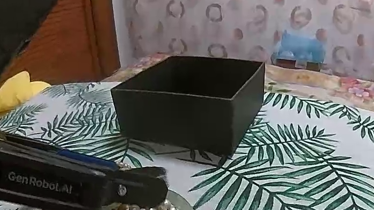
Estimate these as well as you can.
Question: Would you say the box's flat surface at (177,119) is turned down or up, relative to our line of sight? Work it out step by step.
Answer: Normal (right, down, forward): [-0.40, 0.42, -0.82]
Result: Down.

